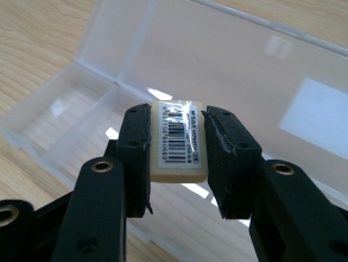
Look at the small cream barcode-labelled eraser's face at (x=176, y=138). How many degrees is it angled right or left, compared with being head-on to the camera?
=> Right by 7 deg.
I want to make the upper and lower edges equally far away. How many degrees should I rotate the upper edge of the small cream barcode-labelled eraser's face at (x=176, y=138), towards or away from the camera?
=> Turn it towards the camera by 29 deg.
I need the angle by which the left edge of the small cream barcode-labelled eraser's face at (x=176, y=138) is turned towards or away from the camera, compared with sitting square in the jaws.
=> Towards by 2 deg.
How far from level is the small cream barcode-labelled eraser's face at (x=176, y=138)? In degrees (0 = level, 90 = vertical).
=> 2 deg.
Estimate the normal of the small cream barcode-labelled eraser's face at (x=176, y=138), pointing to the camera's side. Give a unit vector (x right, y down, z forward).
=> x=0.10, y=-0.51, z=-0.85
